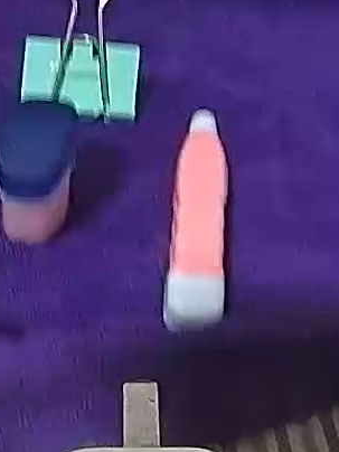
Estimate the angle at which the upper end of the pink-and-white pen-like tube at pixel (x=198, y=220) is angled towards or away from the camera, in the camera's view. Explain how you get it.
Ends: upper (x=201, y=110); lower (x=194, y=330)
Axis, lower to upper (right, down, forward): [0.05, -0.73, 0.68]
Result: 45 degrees away

